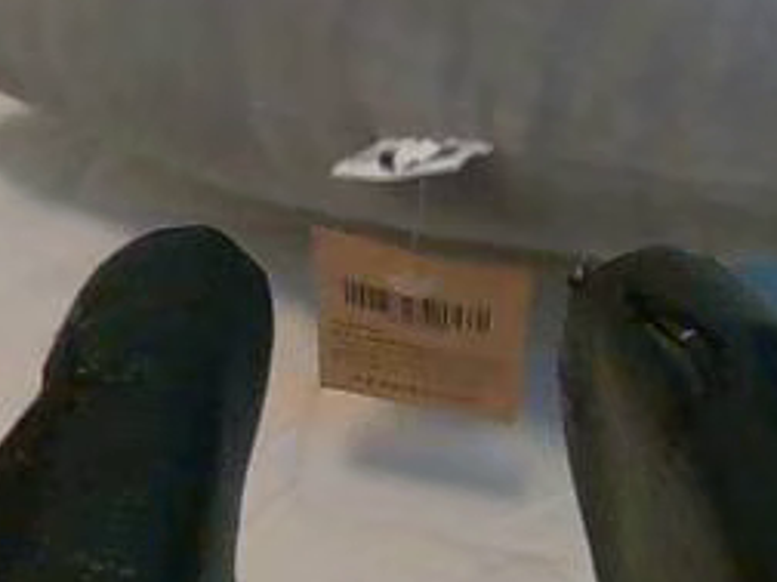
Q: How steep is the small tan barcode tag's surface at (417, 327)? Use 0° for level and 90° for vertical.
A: 76°
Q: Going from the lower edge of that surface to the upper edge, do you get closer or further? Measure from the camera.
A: closer
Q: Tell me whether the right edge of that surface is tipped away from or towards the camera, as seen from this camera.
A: towards
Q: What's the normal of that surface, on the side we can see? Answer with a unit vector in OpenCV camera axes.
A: [-0.35, 0.58, -0.74]
